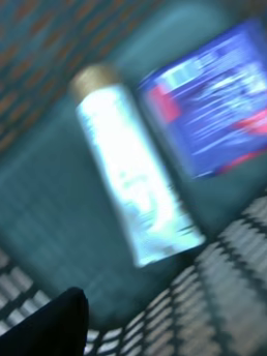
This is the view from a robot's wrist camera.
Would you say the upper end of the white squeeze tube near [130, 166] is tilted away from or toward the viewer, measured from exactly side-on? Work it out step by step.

Ends: upper [93, 65]; lower [165, 260]
Axis, lower to upper (right, down, forward): x=-0.34, y=-0.94, z=0.10
Result: Away

